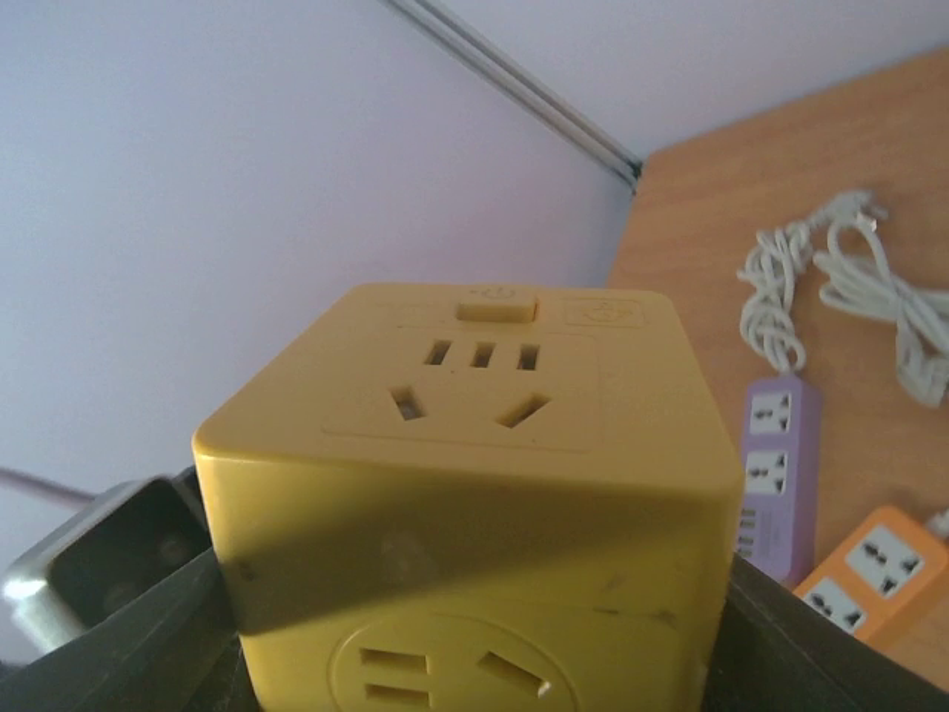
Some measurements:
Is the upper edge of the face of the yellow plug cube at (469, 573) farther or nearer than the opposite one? nearer
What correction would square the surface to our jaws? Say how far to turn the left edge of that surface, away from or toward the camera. turn it toward the camera by 8°
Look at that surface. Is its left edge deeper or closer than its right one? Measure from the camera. deeper
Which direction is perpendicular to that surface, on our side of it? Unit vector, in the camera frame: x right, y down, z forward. x=-0.15, y=0.40, z=-0.91
